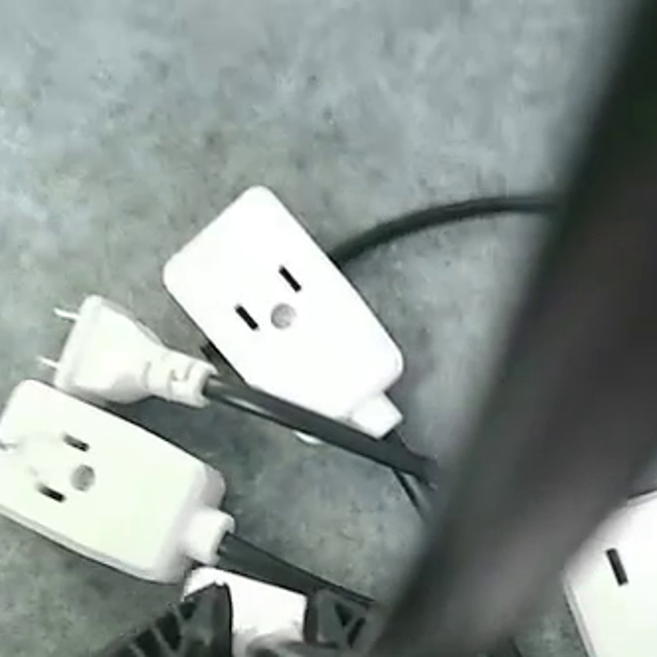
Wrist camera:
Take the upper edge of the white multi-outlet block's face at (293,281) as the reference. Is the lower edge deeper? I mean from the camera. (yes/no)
no

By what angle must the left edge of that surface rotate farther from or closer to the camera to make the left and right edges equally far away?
turn it closer to the camera by 6 degrees

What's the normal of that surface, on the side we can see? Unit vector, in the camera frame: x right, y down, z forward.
x=-0.06, y=-0.12, z=-0.99

